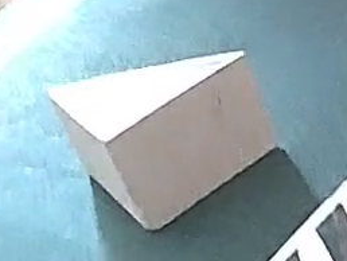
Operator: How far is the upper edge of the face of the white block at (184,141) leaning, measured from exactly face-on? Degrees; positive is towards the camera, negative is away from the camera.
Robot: 22
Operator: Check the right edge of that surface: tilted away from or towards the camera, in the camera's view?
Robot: away from the camera
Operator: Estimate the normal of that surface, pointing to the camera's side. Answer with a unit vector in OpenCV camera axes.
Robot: [0.42, 0.33, -0.84]
